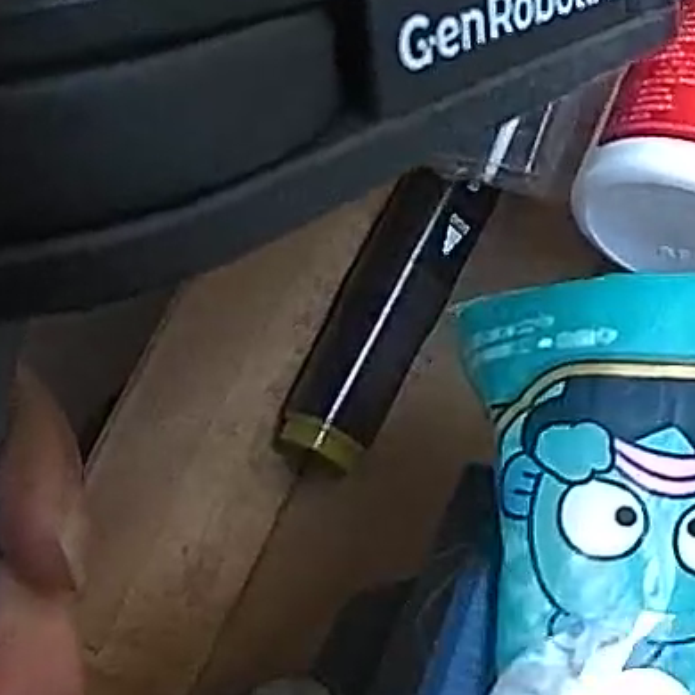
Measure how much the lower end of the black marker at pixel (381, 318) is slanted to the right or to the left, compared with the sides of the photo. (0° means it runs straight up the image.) 27° left.
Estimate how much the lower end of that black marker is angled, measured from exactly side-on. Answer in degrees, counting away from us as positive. -16
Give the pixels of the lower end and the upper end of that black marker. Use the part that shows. (304, 471) and (461, 167)
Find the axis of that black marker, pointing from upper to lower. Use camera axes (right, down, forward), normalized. (-0.46, 0.86, -0.23)
